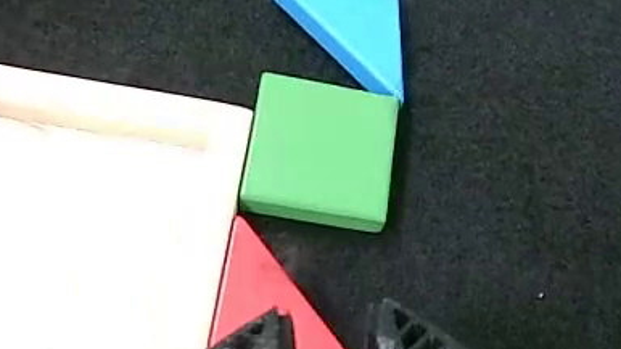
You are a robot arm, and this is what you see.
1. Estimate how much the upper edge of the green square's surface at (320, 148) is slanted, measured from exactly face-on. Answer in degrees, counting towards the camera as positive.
-27
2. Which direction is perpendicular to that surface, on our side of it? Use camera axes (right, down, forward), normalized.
x=0.07, y=-0.43, z=-0.90
